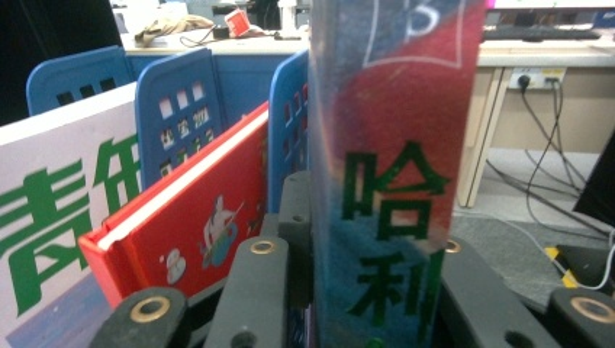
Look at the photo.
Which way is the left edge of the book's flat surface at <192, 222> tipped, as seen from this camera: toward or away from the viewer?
Toward
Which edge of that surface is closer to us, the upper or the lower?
Upper
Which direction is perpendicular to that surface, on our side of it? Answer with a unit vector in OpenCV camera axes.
[0.94, 0.16, -0.29]
